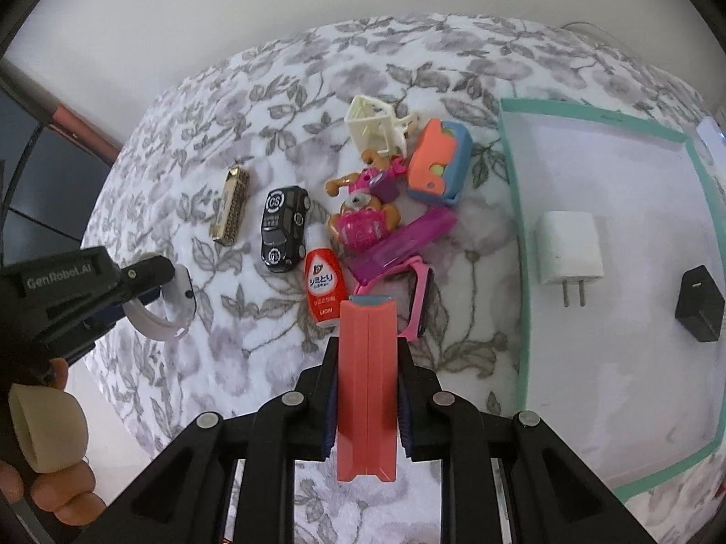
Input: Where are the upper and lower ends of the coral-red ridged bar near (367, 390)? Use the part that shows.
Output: (368, 296) and (367, 482)
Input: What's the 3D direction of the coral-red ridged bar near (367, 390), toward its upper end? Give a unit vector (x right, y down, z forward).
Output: x=0.01, y=-0.96, z=0.27
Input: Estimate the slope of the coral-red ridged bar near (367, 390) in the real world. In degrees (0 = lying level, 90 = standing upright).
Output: 0 degrees
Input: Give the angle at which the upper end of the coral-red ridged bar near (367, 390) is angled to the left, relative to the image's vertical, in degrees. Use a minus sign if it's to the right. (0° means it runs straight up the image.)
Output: 0
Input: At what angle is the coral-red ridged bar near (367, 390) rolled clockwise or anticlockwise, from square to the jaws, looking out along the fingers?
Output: 0 degrees
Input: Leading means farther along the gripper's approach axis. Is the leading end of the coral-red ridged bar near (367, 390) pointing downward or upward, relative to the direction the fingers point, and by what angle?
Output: upward by 59 degrees
